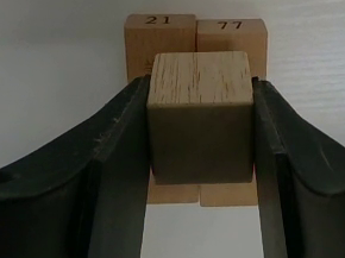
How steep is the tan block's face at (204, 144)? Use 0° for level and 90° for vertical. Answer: 6 deg.
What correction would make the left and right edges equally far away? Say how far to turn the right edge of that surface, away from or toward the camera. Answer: Turn it away from the camera by 2 deg.
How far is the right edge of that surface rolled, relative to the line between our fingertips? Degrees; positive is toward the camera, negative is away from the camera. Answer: 0
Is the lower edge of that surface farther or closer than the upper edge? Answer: Farther.
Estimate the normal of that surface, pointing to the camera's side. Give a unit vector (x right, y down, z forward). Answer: x=-0.08, y=0.62, z=-0.78
